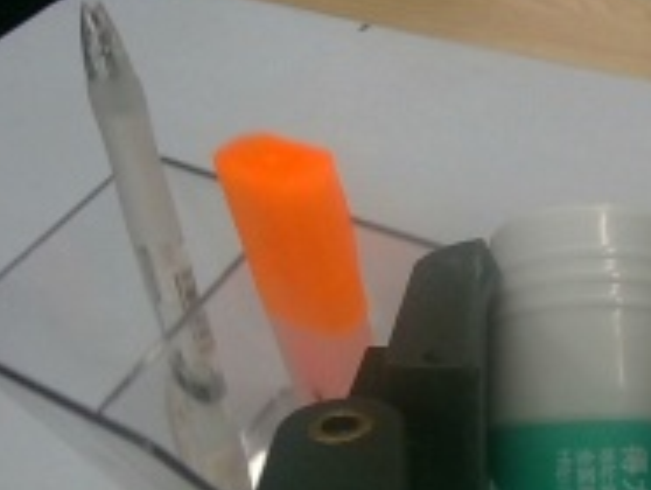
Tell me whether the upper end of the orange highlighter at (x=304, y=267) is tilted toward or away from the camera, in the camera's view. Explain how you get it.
Ends: upper (x=275, y=131); lower (x=333, y=399)
Axis, lower to upper (right, down, forward): [-0.14, -0.81, -0.57]
Result: Toward the camera

